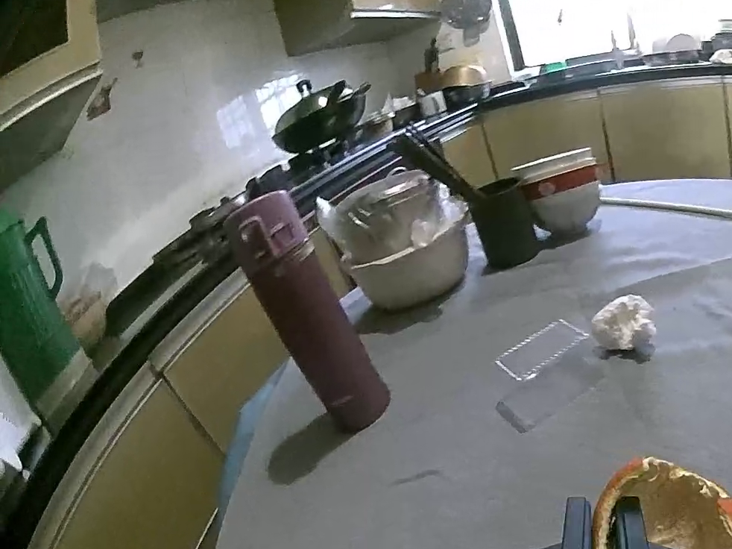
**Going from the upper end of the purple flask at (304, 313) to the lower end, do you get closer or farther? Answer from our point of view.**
farther

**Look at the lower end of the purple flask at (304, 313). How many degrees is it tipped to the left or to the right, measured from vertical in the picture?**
28 degrees to the right

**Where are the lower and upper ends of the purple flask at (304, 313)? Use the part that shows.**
(371, 425) and (250, 196)

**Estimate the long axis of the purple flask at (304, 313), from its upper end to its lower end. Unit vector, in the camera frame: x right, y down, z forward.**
[0.41, 0.86, 0.31]

